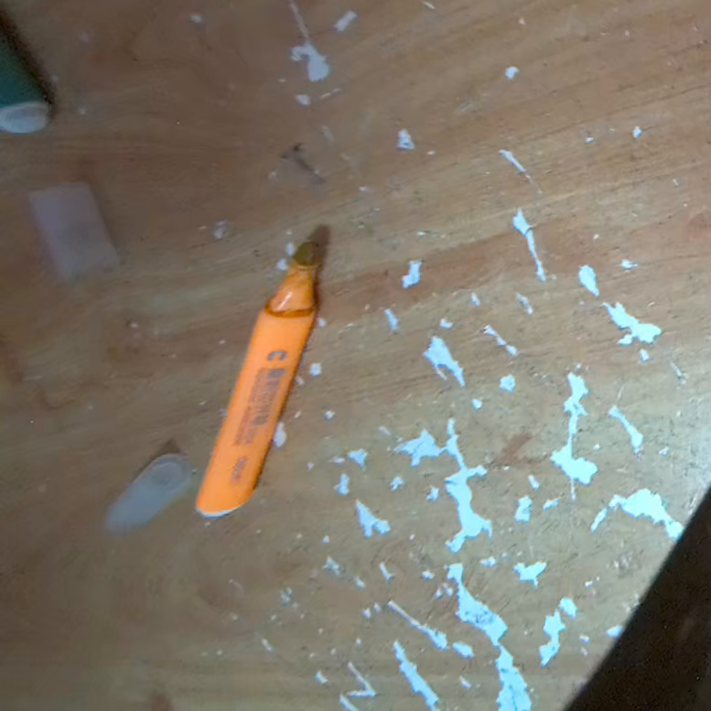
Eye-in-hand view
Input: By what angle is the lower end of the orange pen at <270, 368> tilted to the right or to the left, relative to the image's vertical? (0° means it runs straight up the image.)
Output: To the left by 20 degrees
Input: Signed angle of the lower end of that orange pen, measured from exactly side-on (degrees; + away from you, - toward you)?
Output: 44
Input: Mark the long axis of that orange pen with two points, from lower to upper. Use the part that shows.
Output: <217, 516> and <315, 241>
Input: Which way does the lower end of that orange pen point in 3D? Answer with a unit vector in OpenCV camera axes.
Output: (-0.19, 0.73, 0.66)
